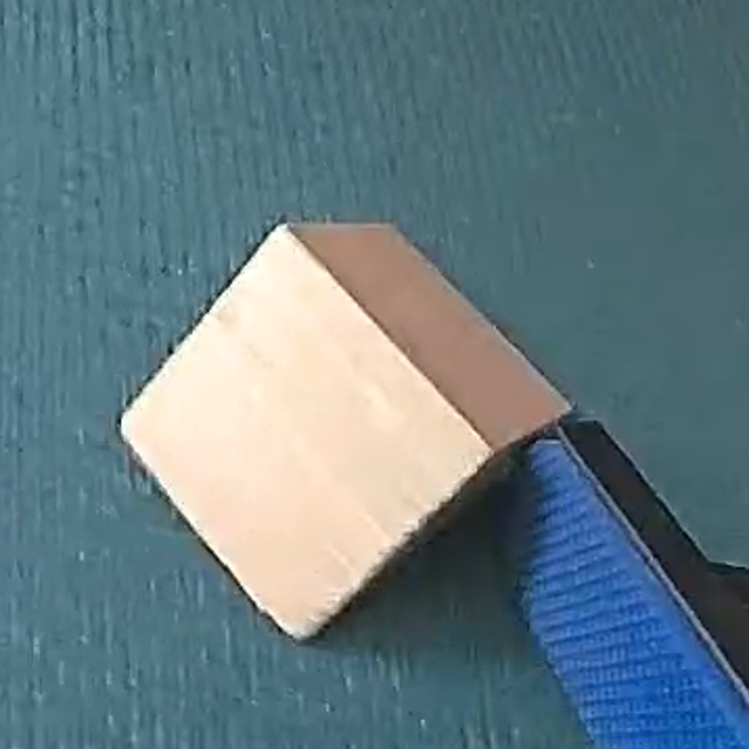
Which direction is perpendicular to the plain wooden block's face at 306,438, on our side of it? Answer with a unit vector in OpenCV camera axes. [-0.41, 0.16, -0.90]
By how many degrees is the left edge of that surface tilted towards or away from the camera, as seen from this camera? Away from the camera by 28 degrees.
